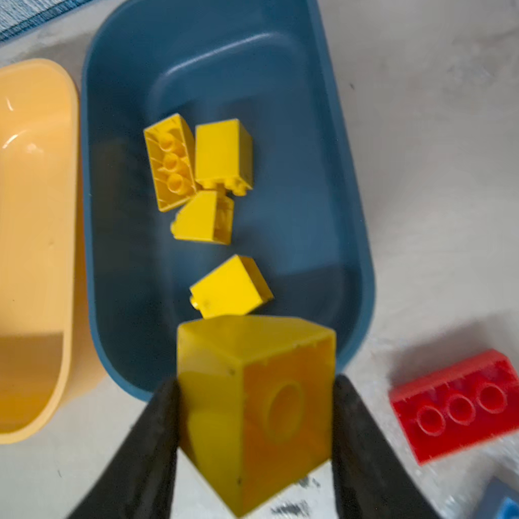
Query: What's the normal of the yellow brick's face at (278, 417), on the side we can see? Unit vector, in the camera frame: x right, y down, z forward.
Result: (0.58, 0.11, -0.81)
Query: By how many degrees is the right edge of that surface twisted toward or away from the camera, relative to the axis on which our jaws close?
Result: 34 degrees away
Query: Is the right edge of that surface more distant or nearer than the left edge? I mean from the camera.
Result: more distant
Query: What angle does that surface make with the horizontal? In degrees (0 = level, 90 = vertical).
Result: 52 degrees
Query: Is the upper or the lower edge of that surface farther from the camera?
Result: lower
